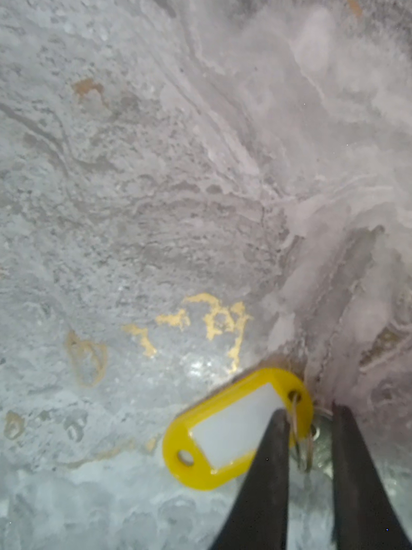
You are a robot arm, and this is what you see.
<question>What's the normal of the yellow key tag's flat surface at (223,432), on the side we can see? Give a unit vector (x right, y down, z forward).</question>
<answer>x=-0.38, y=0.19, z=-0.91</answer>
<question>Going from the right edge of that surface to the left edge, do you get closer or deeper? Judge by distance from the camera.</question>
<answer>Deeper</answer>
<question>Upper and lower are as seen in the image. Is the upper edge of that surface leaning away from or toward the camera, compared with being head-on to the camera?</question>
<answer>Toward</answer>
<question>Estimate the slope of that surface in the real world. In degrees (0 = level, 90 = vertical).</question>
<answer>0°</answer>
